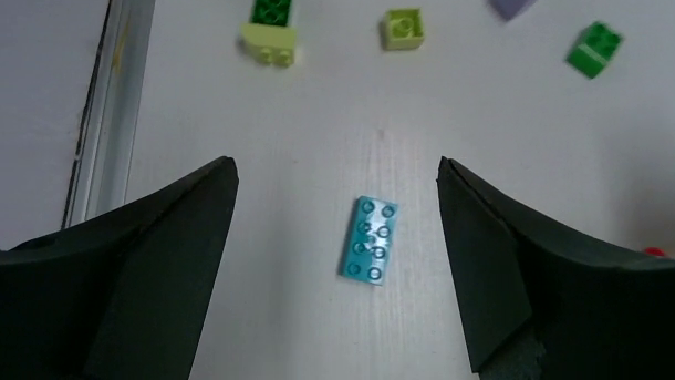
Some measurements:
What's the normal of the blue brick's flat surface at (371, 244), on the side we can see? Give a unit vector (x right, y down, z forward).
[0.04, -0.18, -0.98]

